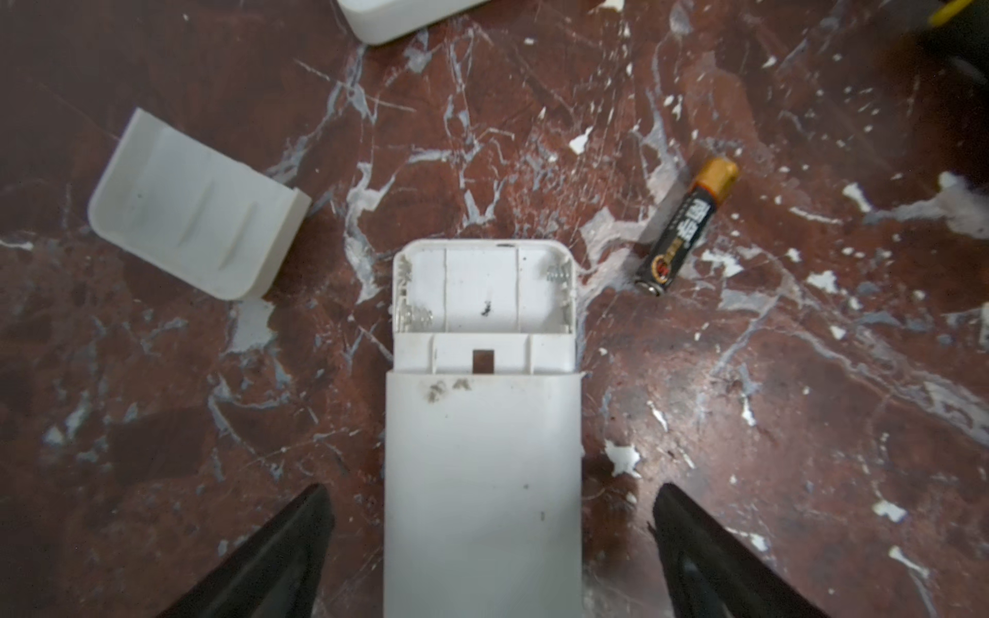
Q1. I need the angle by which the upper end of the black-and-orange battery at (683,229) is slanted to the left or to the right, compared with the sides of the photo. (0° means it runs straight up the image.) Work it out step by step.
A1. Ends: upper (727,158); lower (644,290)
Result: 32 degrees right

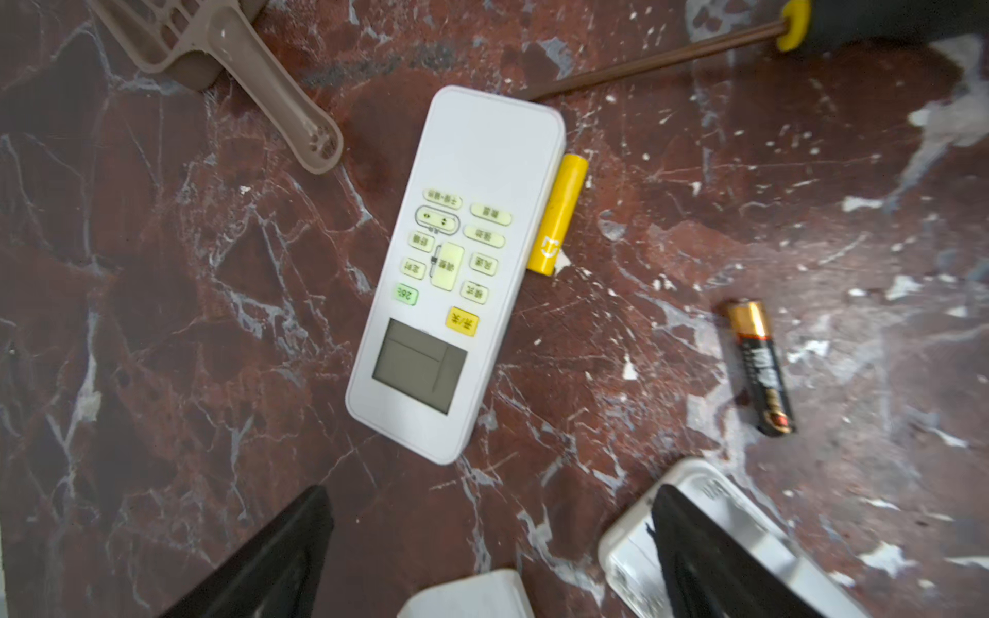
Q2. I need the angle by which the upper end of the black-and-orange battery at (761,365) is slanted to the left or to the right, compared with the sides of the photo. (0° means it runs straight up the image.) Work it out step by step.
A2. Ends: upper (744,299); lower (780,436)
Result: 15 degrees left

